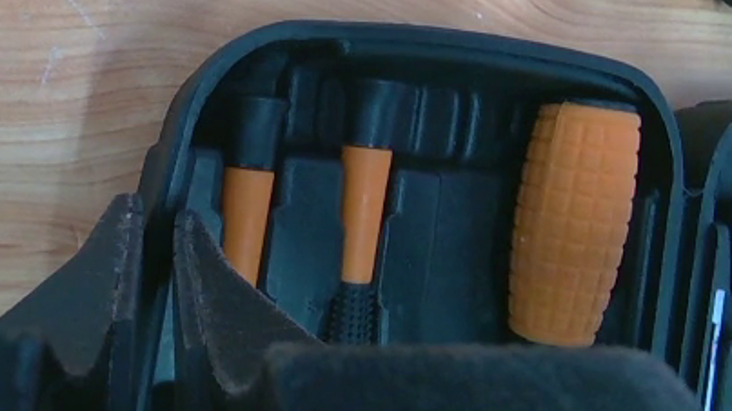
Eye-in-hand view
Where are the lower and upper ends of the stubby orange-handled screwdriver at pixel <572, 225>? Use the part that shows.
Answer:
<551, 345> and <593, 104>
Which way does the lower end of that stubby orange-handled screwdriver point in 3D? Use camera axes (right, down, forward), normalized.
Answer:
[-0.16, 0.98, 0.13]
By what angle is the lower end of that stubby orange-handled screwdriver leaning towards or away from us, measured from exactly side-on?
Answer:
6° away
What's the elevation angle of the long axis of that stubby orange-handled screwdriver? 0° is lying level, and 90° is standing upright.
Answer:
3°
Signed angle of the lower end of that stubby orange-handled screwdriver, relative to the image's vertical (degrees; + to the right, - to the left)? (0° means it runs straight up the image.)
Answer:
-10
